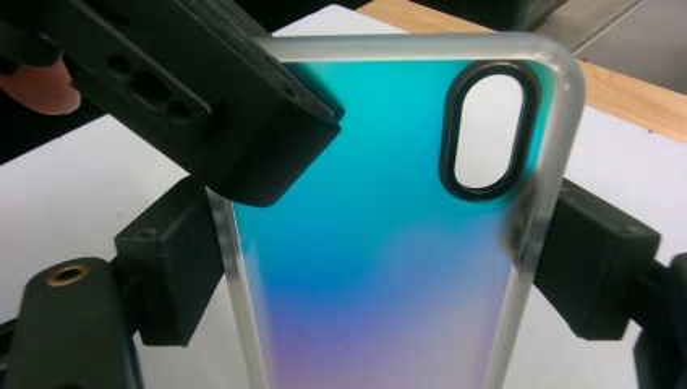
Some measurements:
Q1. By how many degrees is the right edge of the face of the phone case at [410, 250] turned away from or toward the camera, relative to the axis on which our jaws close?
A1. 2° toward the camera.

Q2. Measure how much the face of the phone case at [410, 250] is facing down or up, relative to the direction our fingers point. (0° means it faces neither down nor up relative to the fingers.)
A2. 10° down.

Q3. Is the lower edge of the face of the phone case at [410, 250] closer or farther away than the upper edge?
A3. Farther away.

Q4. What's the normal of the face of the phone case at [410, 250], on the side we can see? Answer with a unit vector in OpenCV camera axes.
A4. [-0.04, 0.47, -0.88]

